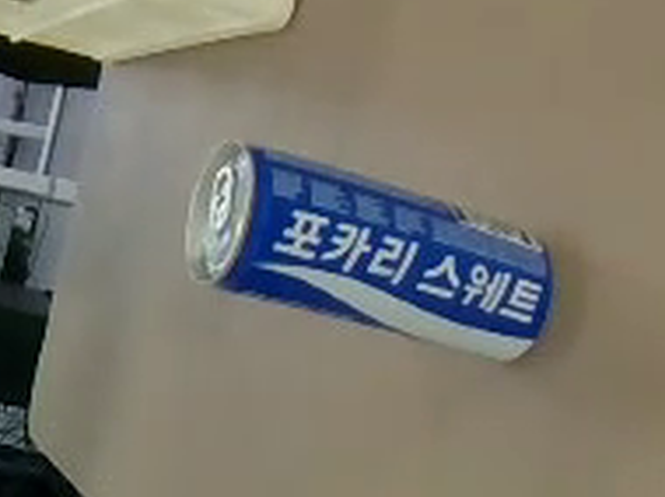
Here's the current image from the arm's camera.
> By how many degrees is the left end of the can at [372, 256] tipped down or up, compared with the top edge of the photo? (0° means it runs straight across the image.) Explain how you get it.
Ends: left [193, 201]; right [549, 317]
Result: up by 18 deg
